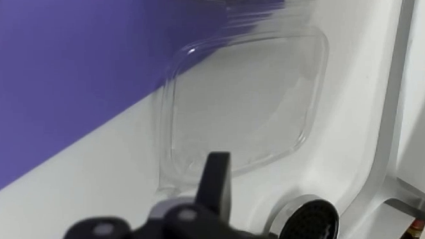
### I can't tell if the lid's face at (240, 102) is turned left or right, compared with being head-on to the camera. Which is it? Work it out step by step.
Normal (right, down, forward): [0.53, 0.24, -0.81]
Result: right

